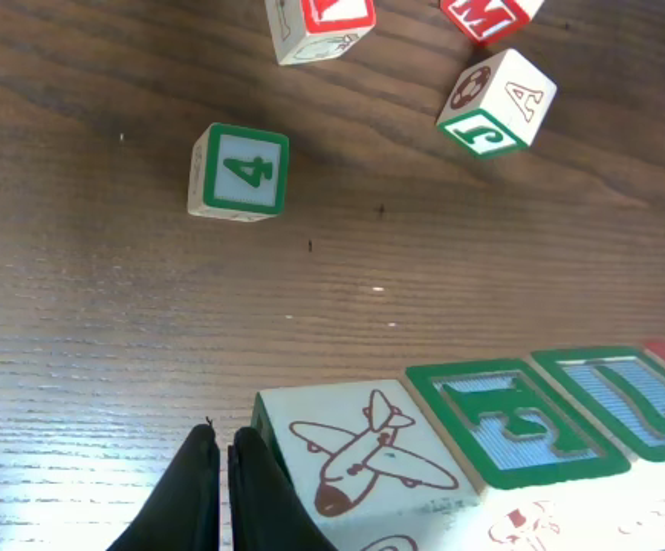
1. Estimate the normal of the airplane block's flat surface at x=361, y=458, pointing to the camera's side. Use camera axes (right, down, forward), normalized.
[0.15, -0.82, -0.56]
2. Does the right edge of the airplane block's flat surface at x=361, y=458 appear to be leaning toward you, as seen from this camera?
No
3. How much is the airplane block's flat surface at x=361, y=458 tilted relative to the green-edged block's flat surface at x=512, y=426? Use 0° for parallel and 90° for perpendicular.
1°
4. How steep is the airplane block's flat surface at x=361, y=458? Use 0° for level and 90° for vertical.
57°
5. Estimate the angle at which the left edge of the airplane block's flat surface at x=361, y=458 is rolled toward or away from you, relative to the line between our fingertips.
1° toward
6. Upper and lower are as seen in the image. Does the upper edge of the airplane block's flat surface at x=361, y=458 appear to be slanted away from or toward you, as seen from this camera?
Away
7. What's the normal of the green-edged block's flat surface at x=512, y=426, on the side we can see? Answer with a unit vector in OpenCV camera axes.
[0.16, -0.82, -0.55]
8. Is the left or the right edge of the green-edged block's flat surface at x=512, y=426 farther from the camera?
Right
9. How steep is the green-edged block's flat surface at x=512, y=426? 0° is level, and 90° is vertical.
57°
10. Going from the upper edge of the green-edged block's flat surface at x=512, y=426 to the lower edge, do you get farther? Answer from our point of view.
No
